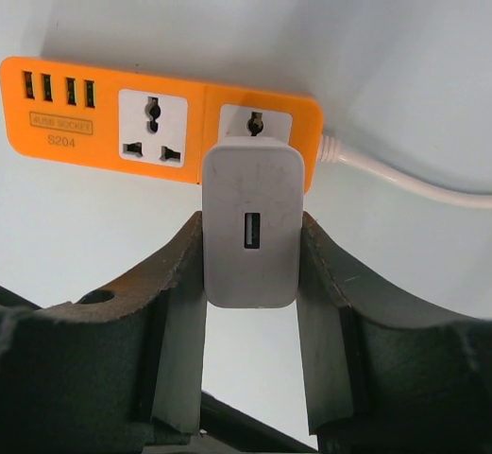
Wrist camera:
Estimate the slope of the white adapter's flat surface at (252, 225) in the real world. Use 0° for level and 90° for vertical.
8 degrees
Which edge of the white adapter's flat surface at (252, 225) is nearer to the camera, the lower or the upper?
upper
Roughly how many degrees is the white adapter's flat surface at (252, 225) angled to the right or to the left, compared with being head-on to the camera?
1 degree right
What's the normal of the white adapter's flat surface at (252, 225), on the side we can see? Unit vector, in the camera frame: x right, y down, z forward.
[0.00, 0.21, -0.98]
